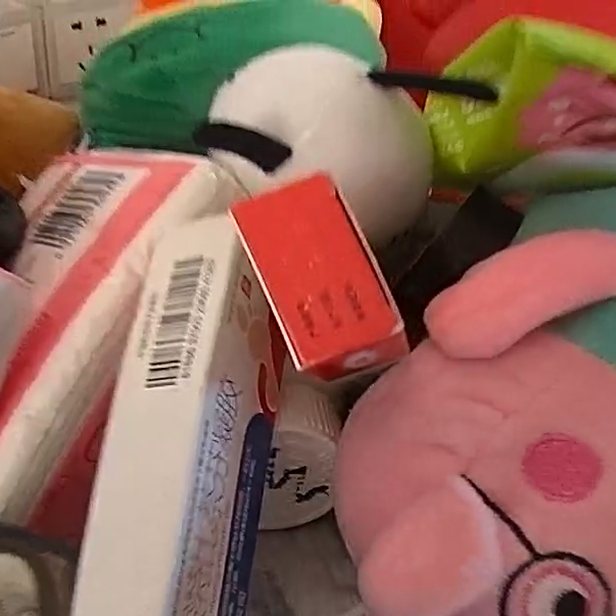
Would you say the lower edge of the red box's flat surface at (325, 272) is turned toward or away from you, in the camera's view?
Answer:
toward
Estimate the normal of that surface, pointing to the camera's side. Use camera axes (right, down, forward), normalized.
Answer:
x=-0.16, y=-0.35, z=-0.92
